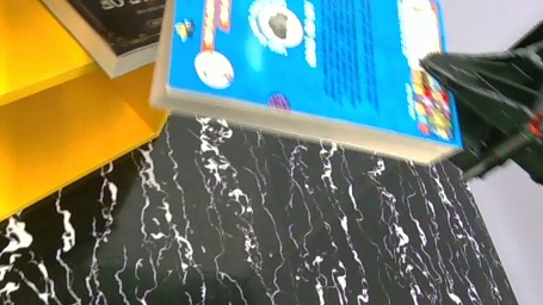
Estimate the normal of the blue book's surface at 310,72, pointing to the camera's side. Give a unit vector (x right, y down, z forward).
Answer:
x=0.33, y=-0.52, z=-0.79
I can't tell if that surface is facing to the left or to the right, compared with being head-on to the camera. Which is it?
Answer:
Right.
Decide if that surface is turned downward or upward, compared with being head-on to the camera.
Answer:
Up.
